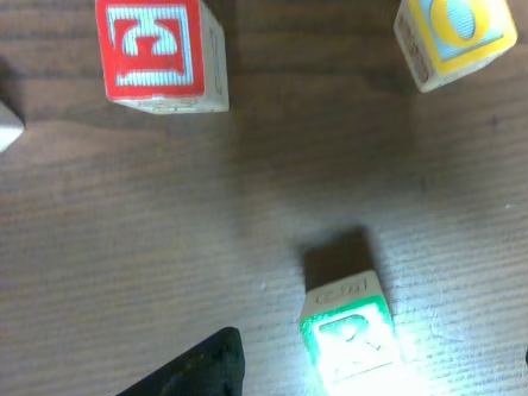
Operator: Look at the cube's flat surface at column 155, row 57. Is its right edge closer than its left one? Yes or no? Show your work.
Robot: Normal (right, down, forward): x=-0.18, y=0.08, z=-0.98
Result: Yes
